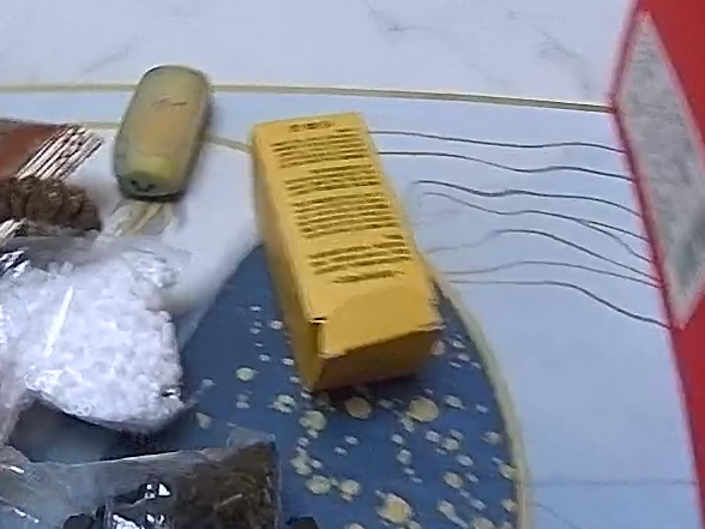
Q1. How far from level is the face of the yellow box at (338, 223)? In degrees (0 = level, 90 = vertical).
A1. 2°.

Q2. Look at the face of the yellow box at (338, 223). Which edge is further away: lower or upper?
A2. Upper.

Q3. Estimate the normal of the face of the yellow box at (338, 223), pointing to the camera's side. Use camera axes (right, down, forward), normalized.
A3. [0.06, -0.66, -0.75]

